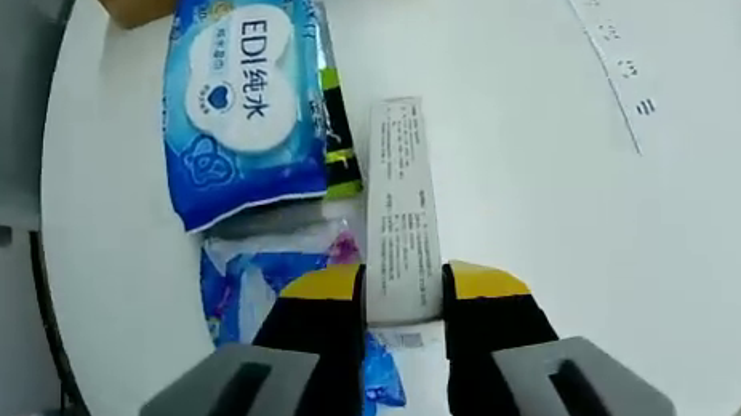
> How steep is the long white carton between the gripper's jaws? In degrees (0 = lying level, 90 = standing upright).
32°
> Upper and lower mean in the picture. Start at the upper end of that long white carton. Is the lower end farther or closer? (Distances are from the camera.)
Closer
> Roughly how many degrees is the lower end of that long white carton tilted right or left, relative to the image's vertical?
Right by 3°
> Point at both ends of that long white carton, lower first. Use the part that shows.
[407, 326] and [396, 97]
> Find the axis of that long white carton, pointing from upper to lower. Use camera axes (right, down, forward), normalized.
(-0.03, 0.80, -0.60)
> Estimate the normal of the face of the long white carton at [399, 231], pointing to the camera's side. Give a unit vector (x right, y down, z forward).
(-0.05, -0.61, -0.79)
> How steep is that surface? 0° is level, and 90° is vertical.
32°
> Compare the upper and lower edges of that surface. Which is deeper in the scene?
The upper edge
